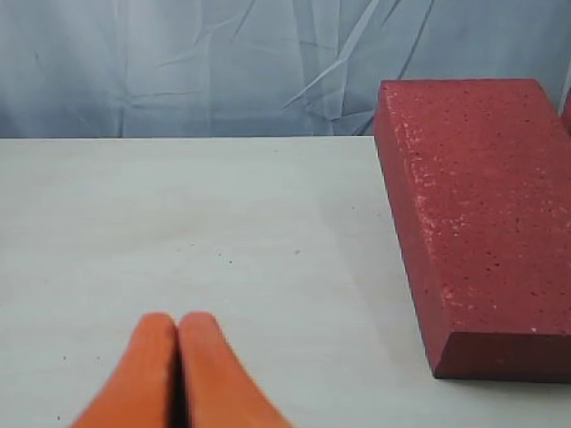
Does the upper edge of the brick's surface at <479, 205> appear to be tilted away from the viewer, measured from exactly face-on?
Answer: yes
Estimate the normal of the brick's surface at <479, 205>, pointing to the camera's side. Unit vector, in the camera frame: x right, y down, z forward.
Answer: [0.06, -0.70, -0.71]
